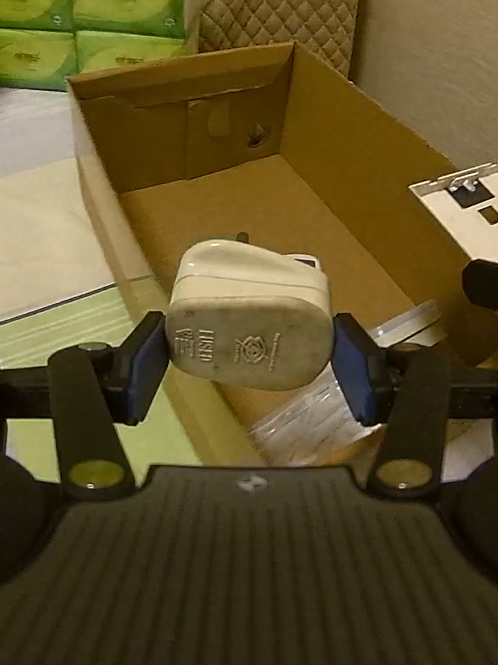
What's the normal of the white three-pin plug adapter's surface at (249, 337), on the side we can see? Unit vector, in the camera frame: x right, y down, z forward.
(-0.05, 0.40, -0.91)

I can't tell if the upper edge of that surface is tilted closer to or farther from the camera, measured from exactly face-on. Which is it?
Closer to the camera

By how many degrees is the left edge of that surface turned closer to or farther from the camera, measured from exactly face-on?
Farther from the camera by 3°

